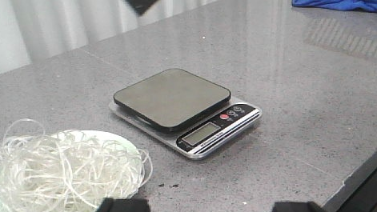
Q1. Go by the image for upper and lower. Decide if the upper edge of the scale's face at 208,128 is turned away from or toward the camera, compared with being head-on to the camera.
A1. away from the camera

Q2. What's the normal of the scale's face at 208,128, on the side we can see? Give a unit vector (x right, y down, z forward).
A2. (0.00, -0.82, -0.58)

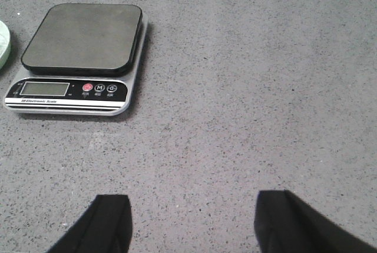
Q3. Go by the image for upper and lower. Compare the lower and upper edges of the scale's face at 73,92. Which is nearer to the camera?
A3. the lower edge

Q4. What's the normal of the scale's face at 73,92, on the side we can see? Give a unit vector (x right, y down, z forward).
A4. (-0.01, -0.52, -0.85)

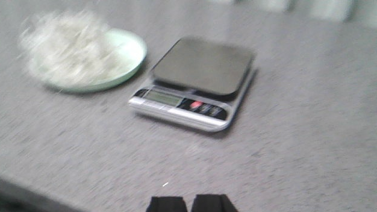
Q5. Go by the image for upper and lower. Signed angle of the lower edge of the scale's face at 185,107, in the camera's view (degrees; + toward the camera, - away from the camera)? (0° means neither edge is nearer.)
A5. 46

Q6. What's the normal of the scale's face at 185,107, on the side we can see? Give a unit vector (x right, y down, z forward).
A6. (-0.01, -0.72, -0.69)

